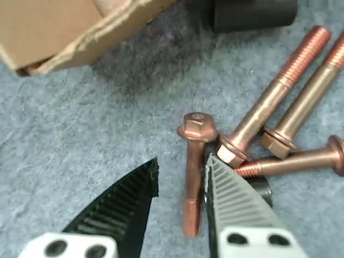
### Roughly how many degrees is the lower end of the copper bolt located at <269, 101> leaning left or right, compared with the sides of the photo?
left by 37°

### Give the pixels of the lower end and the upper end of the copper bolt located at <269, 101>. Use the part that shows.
<223, 161> and <325, 28>

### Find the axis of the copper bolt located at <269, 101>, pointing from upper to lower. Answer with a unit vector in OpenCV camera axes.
x=-0.56, y=0.81, z=0.18

